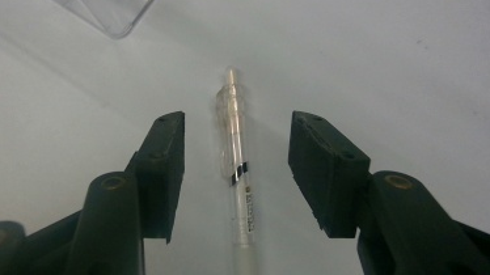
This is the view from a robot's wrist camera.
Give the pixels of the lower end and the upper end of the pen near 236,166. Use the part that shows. 248,274 and 226,69
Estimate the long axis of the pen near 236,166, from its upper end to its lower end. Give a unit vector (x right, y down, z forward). x=0.11, y=0.99, z=-0.07
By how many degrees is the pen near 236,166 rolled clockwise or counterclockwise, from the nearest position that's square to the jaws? 7 degrees counterclockwise
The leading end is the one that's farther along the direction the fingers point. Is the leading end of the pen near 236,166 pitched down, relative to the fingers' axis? No
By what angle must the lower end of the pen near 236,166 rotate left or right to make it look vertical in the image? Turn it 6 degrees left
